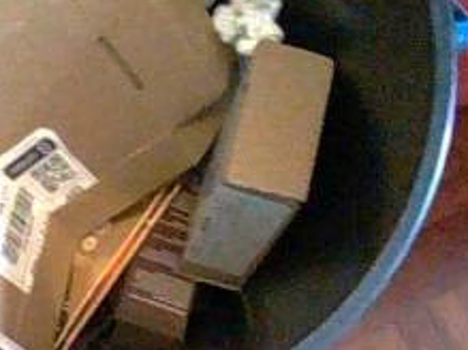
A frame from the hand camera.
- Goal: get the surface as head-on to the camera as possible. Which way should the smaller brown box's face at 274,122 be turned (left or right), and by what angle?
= Turn it 11° left.
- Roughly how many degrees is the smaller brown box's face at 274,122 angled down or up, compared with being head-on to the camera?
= 27° up.
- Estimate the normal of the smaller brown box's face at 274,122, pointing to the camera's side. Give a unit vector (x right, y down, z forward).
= (0.13, -0.40, -0.91)
